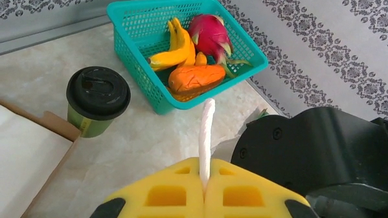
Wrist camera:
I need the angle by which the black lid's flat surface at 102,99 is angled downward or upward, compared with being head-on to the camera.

Up by 30°.

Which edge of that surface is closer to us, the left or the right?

Left.

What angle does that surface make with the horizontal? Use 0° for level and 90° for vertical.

2°.

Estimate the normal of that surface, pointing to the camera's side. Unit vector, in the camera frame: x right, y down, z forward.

x=0.48, y=-0.46, z=-0.75

